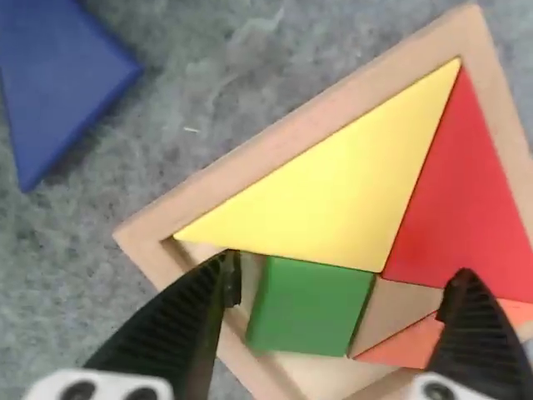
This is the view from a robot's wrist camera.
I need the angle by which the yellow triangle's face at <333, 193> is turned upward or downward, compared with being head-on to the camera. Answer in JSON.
{"direction": "down", "degrees": 19}
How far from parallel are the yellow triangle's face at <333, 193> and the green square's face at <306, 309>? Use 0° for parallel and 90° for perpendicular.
1 degree
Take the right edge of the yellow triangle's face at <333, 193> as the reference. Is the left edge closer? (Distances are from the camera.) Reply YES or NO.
YES
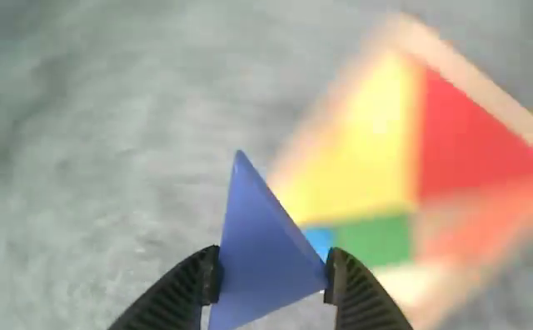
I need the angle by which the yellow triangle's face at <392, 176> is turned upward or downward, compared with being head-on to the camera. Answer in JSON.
{"direction": "down", "degrees": 20}
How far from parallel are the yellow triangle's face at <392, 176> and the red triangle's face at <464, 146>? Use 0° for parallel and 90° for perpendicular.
4 degrees
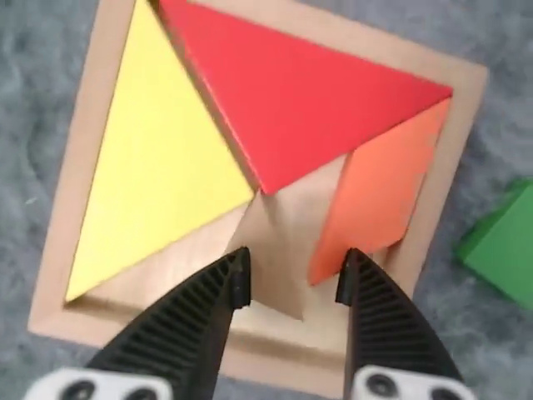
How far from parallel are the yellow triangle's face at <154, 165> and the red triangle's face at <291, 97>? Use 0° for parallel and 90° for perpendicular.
2 degrees
